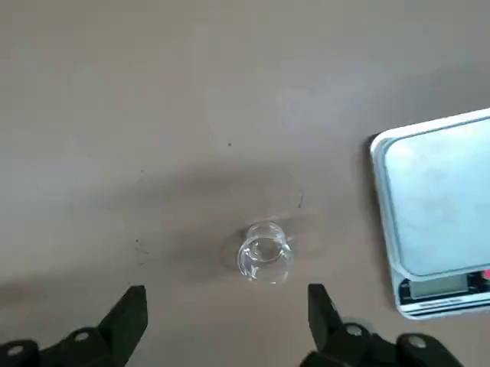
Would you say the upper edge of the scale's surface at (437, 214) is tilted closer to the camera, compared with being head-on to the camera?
Yes
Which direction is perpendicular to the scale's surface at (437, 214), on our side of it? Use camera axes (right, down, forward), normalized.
(-0.07, 0.17, -0.98)
